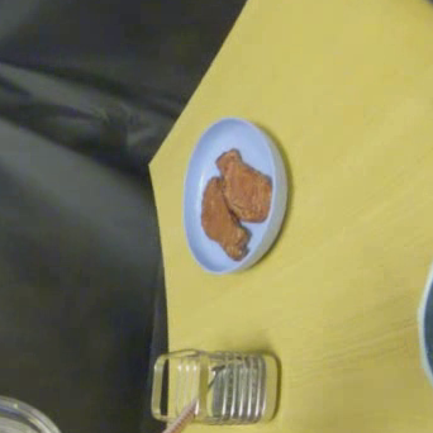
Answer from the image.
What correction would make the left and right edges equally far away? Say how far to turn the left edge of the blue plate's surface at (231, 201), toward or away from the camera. Turn it 58 deg toward the camera
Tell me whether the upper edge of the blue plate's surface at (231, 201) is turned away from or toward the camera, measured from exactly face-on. Away
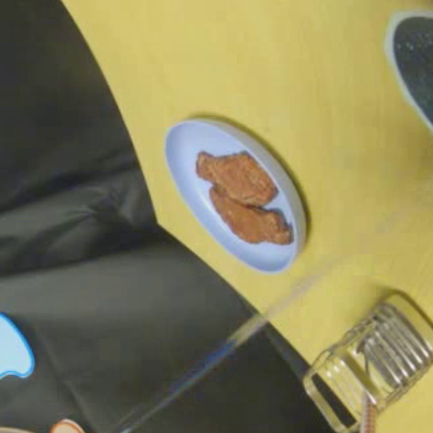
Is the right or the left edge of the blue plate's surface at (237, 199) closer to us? Right
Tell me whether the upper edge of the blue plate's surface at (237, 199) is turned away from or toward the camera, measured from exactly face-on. Toward
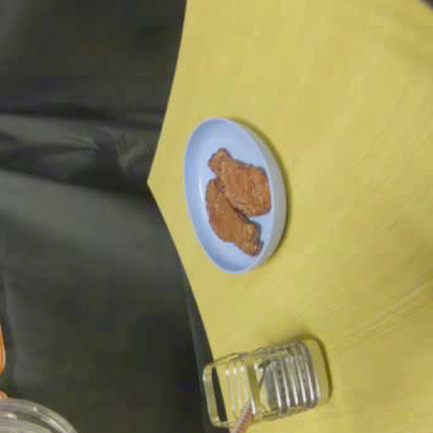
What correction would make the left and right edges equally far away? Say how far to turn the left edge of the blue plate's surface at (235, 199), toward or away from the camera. Turn it 58 deg toward the camera
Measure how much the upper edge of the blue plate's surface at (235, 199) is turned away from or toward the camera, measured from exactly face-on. 6 deg away
